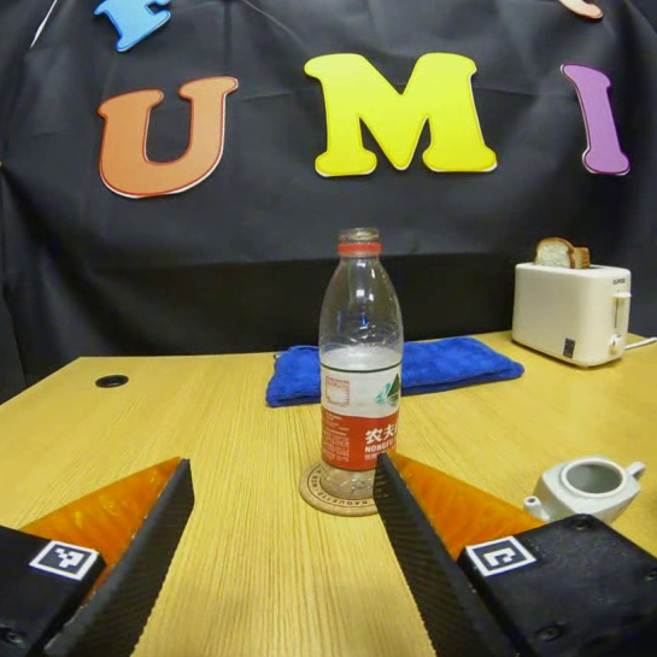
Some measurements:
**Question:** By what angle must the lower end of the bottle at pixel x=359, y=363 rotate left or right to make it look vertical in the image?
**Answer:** Turn it right by 1°

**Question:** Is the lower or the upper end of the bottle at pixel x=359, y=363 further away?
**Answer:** Lower

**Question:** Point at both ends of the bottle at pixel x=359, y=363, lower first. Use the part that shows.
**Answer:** x=352, y=498 and x=359, y=228

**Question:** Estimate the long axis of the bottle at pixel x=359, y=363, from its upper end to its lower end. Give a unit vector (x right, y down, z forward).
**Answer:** x=0.00, y=0.99, z=0.14

